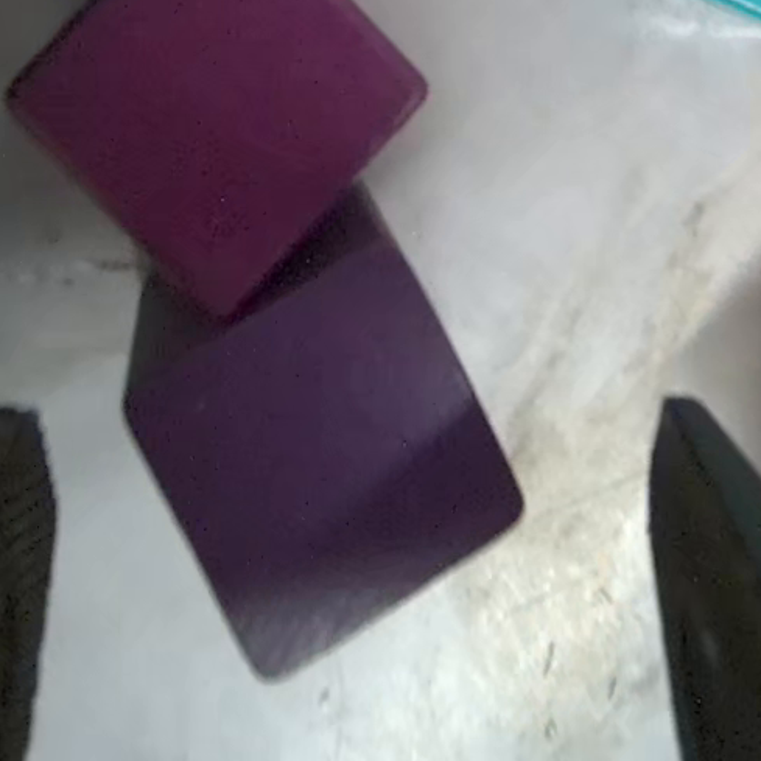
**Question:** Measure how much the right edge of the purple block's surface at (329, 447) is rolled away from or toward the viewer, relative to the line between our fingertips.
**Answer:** Away by 8 deg

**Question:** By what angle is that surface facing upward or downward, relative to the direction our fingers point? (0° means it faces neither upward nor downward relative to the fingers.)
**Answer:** Up by 29 deg

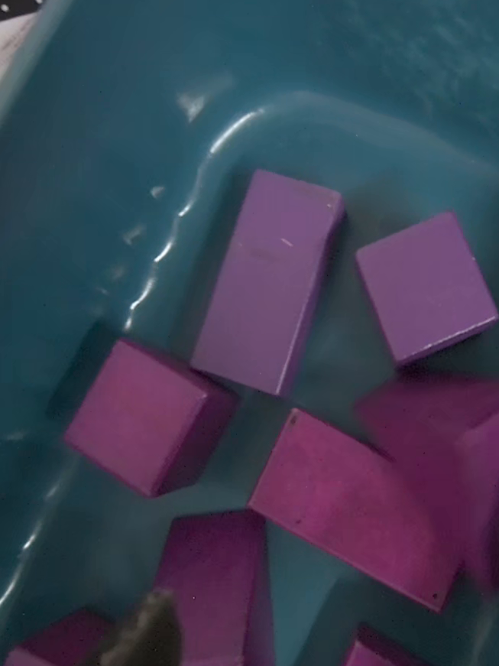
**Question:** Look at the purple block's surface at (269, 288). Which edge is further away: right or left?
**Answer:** Left

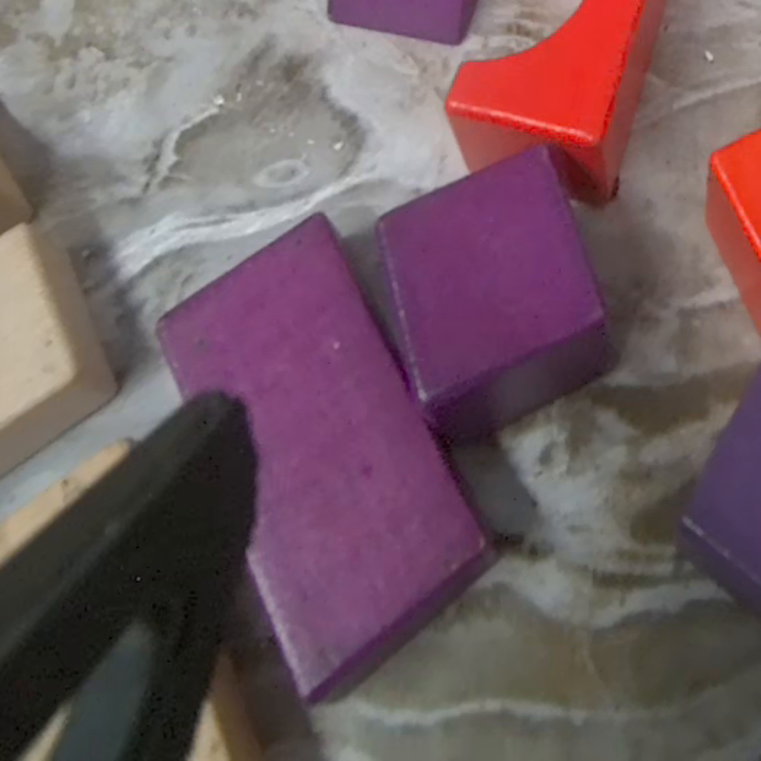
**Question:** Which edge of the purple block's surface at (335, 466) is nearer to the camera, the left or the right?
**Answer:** Right

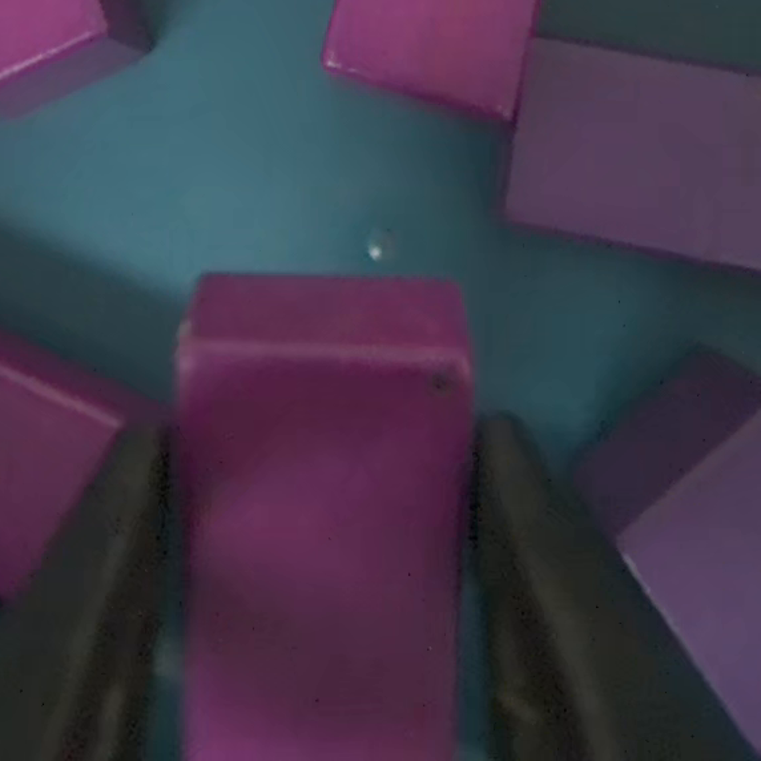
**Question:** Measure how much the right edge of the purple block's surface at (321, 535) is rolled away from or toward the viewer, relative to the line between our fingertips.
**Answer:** Toward by 2 deg

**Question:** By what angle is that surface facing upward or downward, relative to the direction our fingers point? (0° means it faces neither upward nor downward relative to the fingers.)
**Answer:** Up by 19 deg

